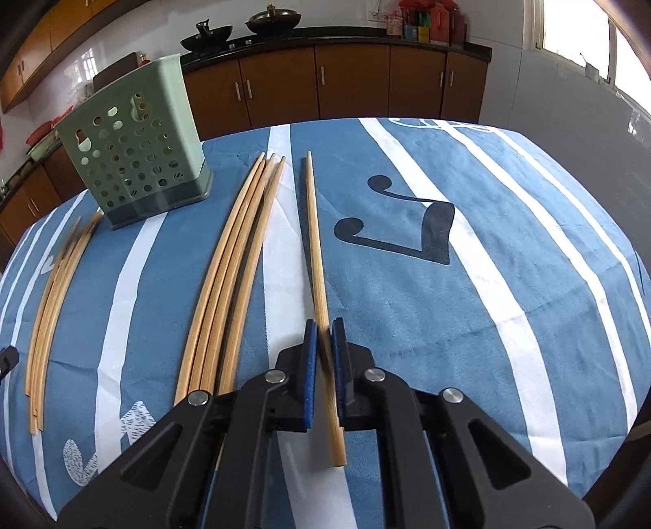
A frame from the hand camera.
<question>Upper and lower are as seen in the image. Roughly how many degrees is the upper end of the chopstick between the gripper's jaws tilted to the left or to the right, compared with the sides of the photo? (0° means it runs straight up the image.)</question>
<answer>6 degrees left.</answer>
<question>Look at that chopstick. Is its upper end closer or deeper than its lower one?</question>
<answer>Deeper.</answer>
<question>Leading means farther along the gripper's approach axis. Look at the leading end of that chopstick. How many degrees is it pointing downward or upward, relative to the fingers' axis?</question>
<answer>37 degrees up.</answer>
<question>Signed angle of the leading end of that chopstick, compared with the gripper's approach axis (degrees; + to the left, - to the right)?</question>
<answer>7</answer>
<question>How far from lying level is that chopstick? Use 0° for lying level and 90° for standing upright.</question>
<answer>1 degree.</answer>
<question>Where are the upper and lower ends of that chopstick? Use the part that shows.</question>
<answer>(x=307, y=151) and (x=338, y=466)</answer>
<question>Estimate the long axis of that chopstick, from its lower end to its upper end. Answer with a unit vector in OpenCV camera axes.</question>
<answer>x=-0.10, y=-0.78, z=0.62</answer>
